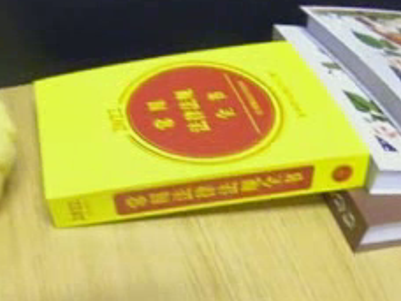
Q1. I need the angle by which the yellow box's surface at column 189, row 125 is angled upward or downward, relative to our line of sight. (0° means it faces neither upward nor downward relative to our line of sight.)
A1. upward by 49 deg

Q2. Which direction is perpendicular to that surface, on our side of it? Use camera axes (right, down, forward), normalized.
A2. [-0.04, -0.72, -0.69]

